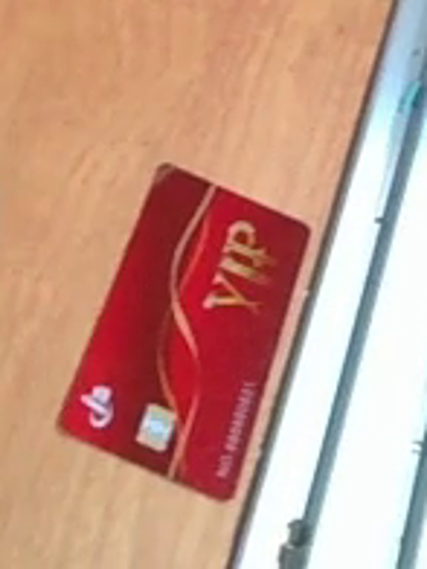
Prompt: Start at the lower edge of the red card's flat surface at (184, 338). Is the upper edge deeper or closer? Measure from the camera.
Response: Deeper.

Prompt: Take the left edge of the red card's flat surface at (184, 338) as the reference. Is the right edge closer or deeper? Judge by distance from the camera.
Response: Deeper.

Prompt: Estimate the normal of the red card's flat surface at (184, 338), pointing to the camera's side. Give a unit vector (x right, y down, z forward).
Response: (0.25, -0.22, -0.94)

